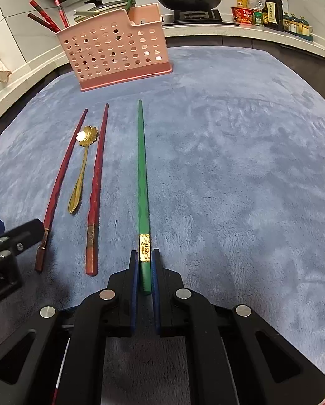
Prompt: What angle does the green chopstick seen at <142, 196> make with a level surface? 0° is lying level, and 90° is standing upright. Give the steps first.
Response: Ends: lower <146, 294>; upper <140, 99>
Axis, upper to lower (right, down, forward): x=0.08, y=0.82, z=-0.56
Up: x=-0.15, y=-0.53, z=-0.83
Result: 1 deg

